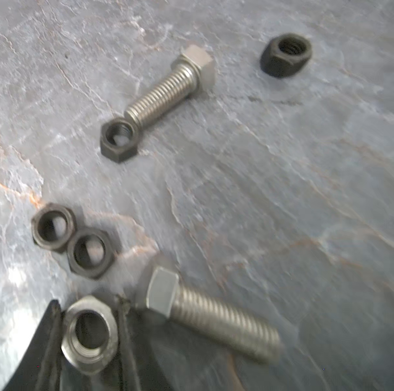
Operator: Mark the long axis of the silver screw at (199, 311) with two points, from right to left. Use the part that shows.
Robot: (280, 351) and (139, 282)
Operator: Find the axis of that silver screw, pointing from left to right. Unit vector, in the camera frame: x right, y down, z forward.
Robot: x=0.86, y=0.39, z=0.32
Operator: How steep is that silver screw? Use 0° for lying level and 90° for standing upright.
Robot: 10°.
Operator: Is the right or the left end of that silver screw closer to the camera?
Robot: Left.
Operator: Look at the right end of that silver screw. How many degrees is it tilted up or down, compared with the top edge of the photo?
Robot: Down by 26°.
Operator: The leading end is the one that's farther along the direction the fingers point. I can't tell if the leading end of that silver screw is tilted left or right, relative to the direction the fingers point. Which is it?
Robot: Left.
